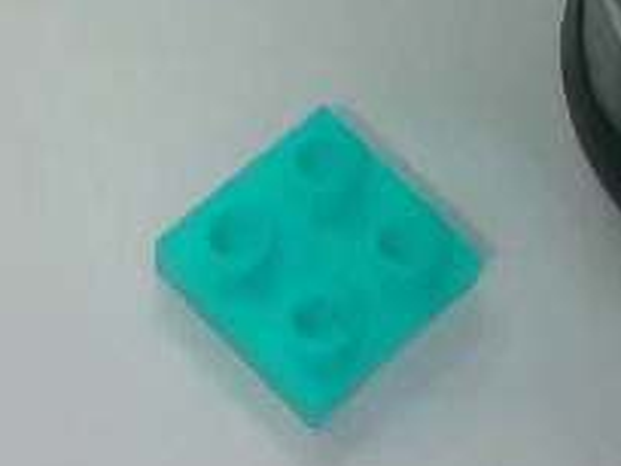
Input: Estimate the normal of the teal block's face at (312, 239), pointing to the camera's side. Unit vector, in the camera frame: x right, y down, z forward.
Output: [0.06, -0.37, -0.93]
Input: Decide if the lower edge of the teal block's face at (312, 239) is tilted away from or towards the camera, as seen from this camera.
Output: Towards
